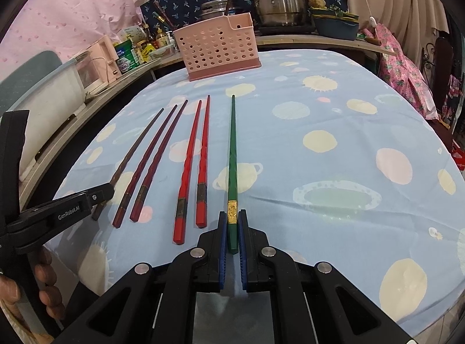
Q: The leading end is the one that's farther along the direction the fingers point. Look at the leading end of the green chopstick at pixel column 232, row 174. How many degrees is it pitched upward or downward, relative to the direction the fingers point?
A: up by 31 degrees
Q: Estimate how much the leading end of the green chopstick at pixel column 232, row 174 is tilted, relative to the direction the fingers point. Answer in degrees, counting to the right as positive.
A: 0
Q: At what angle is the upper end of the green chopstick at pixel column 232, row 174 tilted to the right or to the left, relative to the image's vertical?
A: 0 degrees
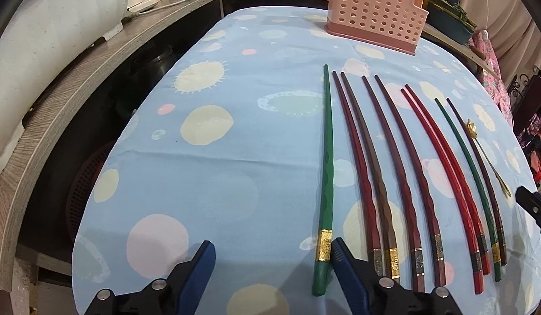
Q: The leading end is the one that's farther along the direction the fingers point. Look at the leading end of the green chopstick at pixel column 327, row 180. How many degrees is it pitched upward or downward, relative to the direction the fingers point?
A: up by 46 degrees
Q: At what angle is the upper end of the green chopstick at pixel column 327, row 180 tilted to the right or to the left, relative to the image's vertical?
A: right by 2 degrees
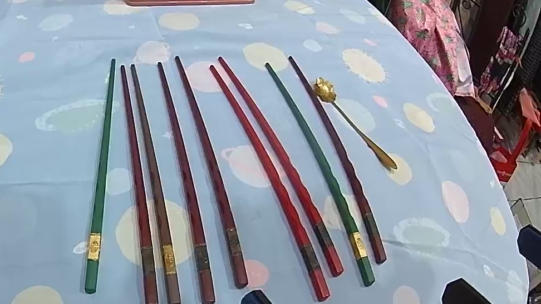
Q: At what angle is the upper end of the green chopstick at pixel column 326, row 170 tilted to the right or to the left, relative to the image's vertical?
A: left by 25 degrees
